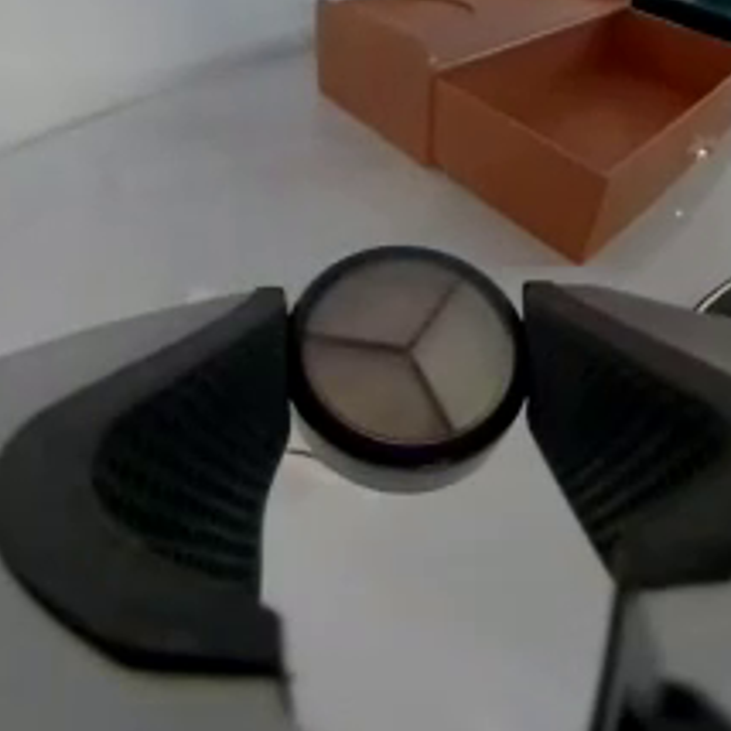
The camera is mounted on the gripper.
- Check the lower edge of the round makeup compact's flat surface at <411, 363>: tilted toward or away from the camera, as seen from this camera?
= Toward the camera.
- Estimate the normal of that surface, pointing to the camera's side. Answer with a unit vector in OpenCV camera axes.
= x=-0.04, y=-0.28, z=-0.96
